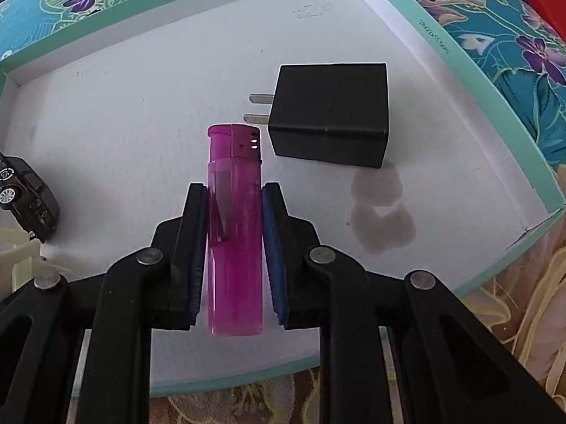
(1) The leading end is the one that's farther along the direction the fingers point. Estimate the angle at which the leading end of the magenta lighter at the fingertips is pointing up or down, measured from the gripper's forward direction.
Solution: 55 degrees up
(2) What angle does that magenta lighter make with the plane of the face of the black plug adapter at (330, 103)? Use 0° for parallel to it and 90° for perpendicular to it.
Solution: 14 degrees
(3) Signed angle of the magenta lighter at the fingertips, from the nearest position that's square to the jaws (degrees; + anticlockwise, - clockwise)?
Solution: -1
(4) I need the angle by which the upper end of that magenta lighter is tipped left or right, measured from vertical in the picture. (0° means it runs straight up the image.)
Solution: 1 degree right
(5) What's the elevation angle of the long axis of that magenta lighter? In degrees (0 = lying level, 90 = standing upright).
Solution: 16 degrees
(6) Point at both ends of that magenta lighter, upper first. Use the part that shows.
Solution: (236, 124) and (234, 336)
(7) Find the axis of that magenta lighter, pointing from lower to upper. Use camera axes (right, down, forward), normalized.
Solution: (-0.02, -1.00, 0.03)
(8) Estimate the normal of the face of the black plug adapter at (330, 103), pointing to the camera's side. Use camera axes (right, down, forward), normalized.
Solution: (-0.15, -0.27, -0.95)
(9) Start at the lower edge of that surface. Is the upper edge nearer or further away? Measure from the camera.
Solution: Further away
